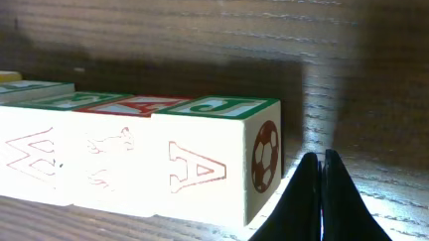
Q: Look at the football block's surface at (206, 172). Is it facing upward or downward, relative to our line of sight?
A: Downward
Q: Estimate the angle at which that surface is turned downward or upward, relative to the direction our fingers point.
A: 20° upward
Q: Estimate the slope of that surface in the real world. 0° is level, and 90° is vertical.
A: 2°
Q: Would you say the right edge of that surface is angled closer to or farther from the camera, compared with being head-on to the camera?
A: Closer to the camera
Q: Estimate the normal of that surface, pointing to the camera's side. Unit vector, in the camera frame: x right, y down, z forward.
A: (-0.48, 0.24, -0.84)
